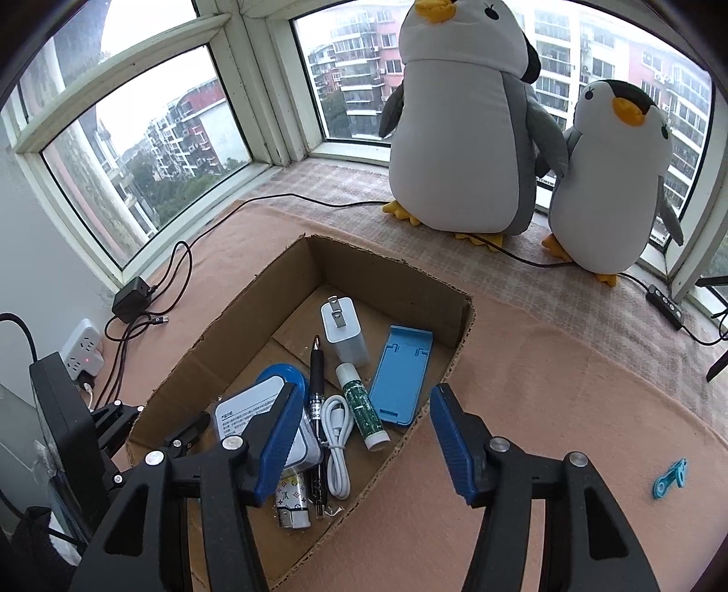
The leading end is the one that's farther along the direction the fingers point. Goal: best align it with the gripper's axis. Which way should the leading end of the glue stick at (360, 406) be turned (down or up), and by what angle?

turn it down by 27 deg

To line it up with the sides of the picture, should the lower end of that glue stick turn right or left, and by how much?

turn it left by 24 deg

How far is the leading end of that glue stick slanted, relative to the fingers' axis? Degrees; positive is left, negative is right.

24

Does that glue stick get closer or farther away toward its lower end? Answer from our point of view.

closer

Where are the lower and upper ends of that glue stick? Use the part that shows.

(380, 449) and (341, 363)

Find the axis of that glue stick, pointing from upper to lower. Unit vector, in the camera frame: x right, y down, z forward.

[0.37, 0.57, -0.74]

